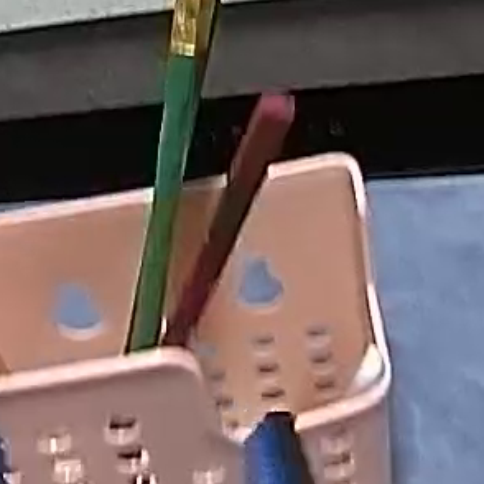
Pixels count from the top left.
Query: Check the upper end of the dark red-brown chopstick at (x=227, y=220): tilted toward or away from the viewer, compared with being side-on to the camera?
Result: Toward.
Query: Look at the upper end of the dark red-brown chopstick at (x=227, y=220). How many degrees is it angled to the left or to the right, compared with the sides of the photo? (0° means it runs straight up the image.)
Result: Right by 23 degrees.
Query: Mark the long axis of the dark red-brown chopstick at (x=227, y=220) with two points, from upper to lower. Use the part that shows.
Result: (x=282, y=91) and (x=171, y=347)
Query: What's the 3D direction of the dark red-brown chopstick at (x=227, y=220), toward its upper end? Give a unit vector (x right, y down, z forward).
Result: (0.31, -0.67, -0.68)
